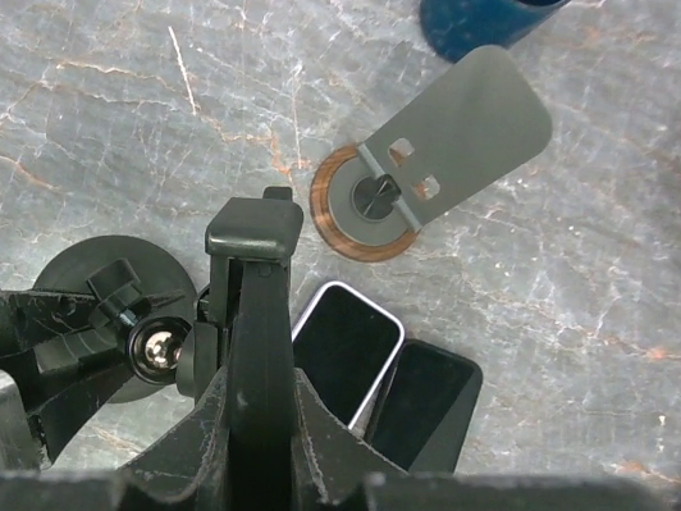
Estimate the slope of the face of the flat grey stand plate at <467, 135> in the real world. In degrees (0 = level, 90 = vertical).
54 degrees
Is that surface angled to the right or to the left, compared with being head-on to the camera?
left
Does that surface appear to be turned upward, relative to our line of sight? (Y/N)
N
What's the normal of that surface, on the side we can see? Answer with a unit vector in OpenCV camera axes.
(-0.45, 0.36, -0.81)
